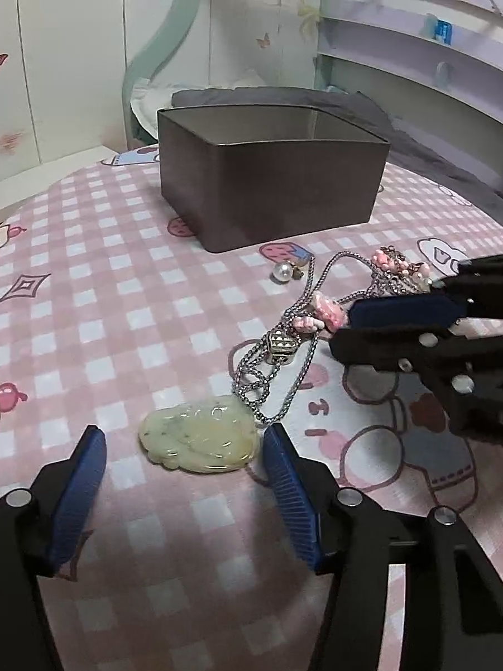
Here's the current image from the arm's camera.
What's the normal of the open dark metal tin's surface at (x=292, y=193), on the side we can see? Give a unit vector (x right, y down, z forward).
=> (0.48, 0.71, -0.52)
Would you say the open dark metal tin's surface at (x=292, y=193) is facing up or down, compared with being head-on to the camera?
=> down
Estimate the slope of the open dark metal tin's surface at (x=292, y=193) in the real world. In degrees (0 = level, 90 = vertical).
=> 90 degrees
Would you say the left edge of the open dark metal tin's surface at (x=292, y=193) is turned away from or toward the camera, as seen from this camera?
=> toward
